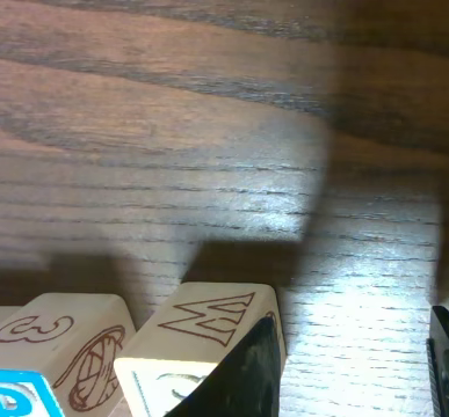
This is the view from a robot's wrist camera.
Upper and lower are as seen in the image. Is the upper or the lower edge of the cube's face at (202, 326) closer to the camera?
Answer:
Lower.
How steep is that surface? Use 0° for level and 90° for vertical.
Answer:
82 deg.
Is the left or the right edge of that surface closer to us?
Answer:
Right.
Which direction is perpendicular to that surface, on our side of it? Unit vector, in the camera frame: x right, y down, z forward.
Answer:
x=-0.21, y=-0.86, z=-0.47
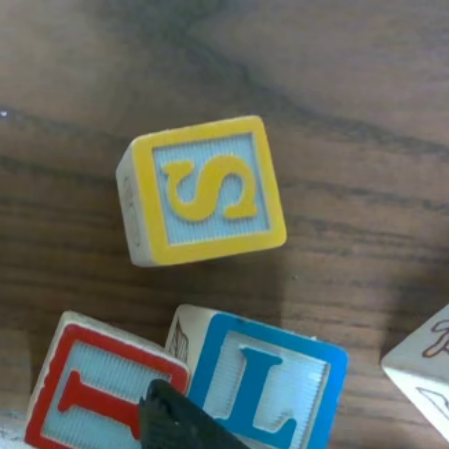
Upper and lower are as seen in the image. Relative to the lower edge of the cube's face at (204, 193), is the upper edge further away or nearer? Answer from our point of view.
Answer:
Further away.
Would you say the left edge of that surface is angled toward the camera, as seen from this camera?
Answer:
Yes.
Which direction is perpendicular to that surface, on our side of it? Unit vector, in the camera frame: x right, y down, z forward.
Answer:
x=0.34, y=-0.10, z=-0.94
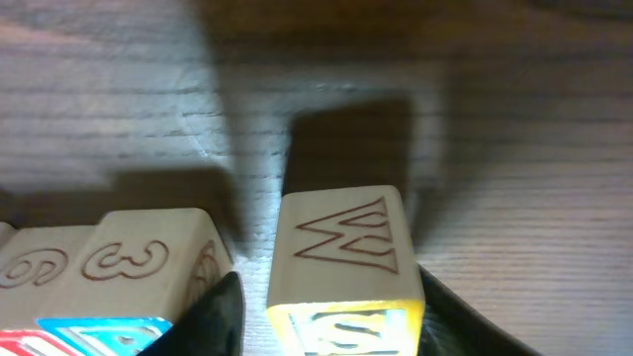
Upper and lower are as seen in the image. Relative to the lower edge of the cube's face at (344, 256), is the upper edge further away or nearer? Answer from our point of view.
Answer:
Further away.
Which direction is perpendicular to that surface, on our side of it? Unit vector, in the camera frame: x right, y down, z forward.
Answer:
x=-0.11, y=-0.72, z=-0.69
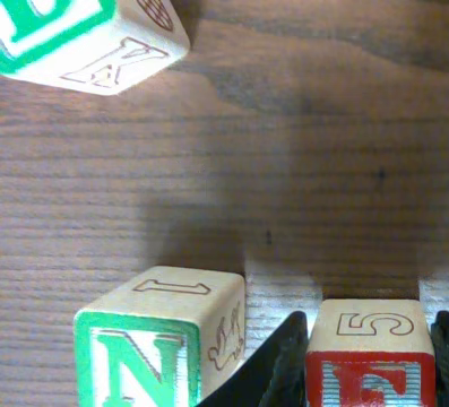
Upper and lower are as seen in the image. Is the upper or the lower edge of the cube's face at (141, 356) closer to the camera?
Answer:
Upper.
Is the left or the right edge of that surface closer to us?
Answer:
Right.
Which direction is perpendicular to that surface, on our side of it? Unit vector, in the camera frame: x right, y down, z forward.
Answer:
x=-0.37, y=0.14, z=-0.92
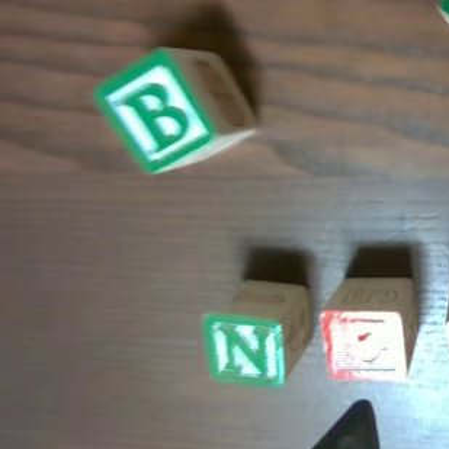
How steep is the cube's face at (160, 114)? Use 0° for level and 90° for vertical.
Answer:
0 deg.
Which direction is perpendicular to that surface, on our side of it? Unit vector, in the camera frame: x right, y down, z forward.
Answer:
x=-0.47, y=0.30, z=-0.83
